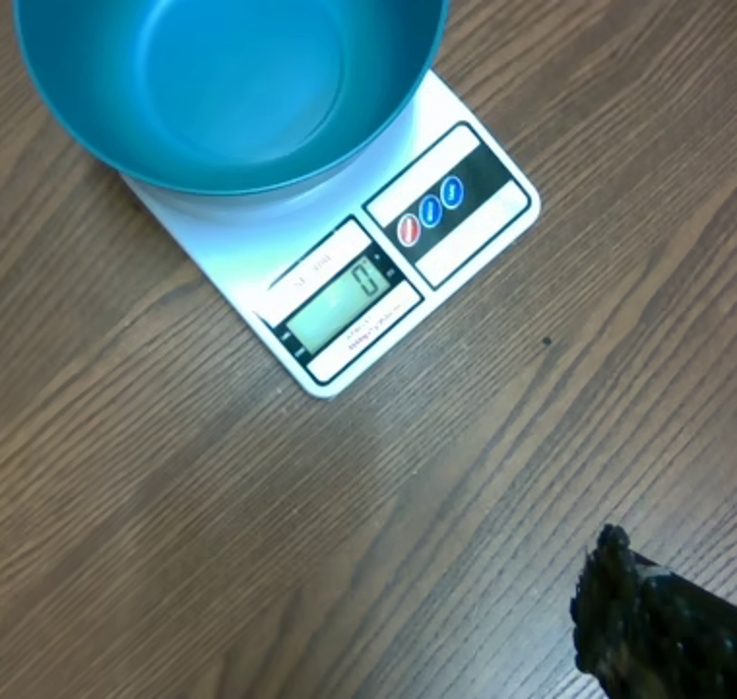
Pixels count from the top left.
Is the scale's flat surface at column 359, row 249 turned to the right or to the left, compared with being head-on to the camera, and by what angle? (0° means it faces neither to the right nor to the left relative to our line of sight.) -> to the right by 7°
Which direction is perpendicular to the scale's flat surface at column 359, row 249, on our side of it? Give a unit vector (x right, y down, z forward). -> (0.13, 0.00, -0.99)
